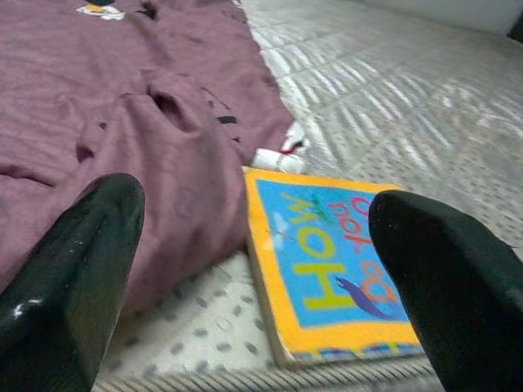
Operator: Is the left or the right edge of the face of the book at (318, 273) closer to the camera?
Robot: the left edge
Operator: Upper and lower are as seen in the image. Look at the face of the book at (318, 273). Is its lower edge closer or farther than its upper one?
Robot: closer
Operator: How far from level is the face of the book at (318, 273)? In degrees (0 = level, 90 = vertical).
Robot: 4 degrees
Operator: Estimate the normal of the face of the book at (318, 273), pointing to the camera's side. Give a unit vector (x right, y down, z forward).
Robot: x=0.33, y=-0.70, z=-0.64
